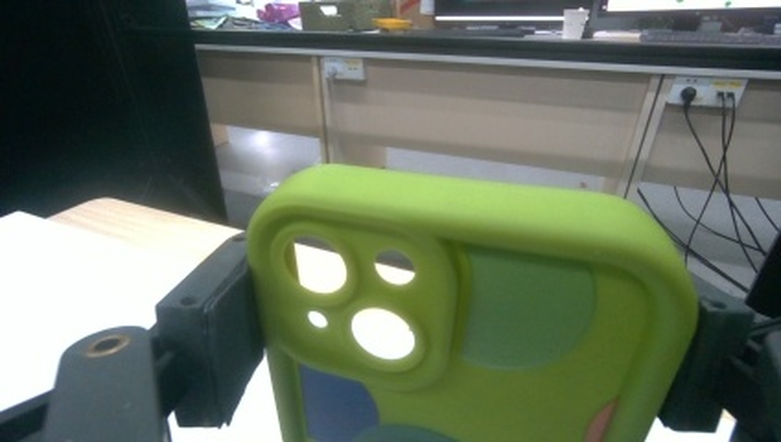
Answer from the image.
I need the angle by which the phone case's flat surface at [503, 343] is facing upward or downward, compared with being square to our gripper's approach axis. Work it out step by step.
Normal (right, down, forward): (-0.24, 0.41, -0.88)
Fingers: (-0.01, -0.31, 0.95)
Result: down by 7°
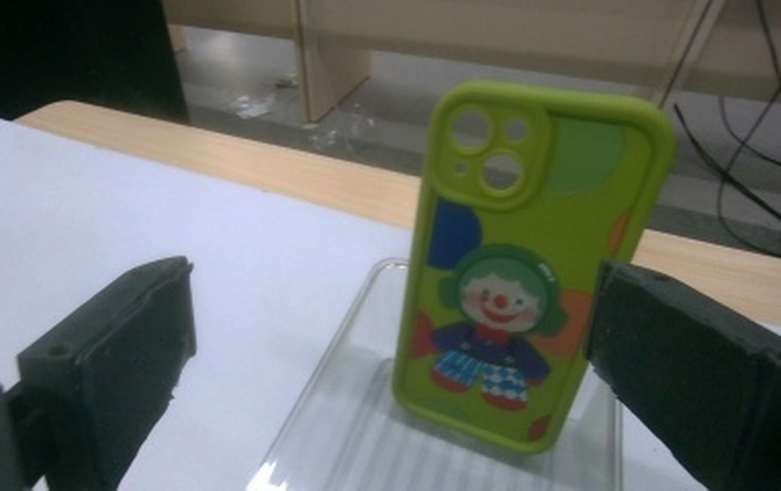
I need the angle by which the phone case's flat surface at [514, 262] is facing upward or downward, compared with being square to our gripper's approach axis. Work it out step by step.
Normal (right, down, forward): (-0.29, 0.41, -0.87)
Fingers: (-0.10, -0.31, 0.95)
Result: down by 8°
